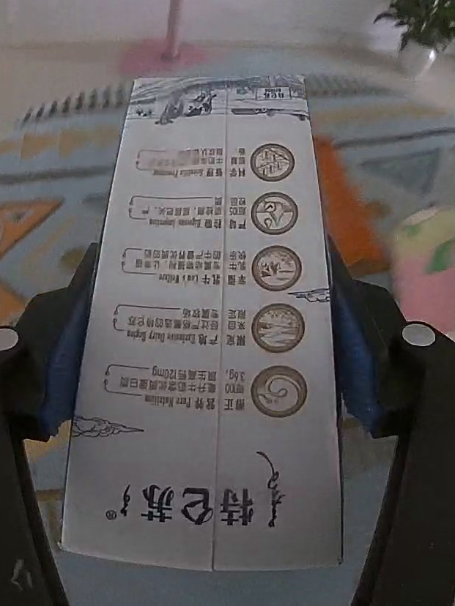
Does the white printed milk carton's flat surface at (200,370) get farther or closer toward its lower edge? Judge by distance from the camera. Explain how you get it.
Normal (right, down, forward): (0.01, -0.37, -0.93)
Result: closer
